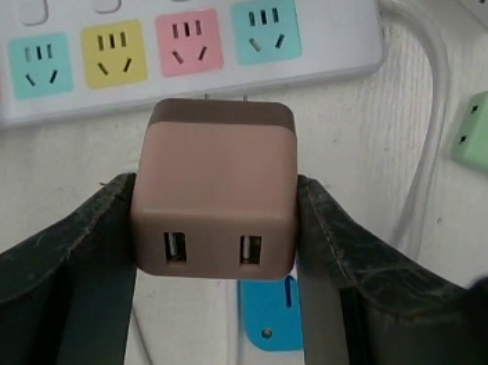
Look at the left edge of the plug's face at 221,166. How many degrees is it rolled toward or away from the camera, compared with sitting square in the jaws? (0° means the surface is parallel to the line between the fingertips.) 1° toward.
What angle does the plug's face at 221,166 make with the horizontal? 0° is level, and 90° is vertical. 43°.
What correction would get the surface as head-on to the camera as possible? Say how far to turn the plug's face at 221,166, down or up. Turn it 40° down.
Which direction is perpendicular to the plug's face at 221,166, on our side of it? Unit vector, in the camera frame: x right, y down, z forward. [0.03, -0.62, -0.78]
